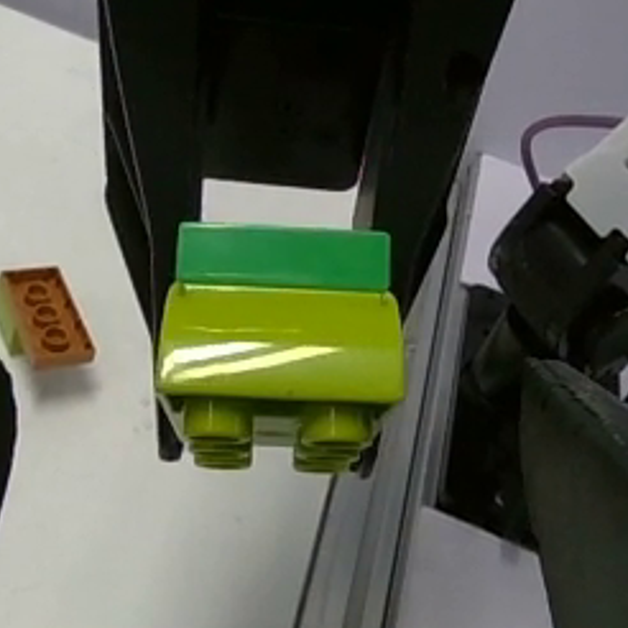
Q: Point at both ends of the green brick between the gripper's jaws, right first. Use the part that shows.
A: <390, 263> and <178, 253>
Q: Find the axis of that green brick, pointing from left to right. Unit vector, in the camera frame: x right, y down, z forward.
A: (1.00, 0.05, 0.06)
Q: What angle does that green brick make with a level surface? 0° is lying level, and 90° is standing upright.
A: 14 degrees
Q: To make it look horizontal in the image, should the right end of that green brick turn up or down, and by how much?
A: Turn it up by 3 degrees
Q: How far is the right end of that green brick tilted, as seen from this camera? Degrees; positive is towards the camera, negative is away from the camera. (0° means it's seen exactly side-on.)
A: -2
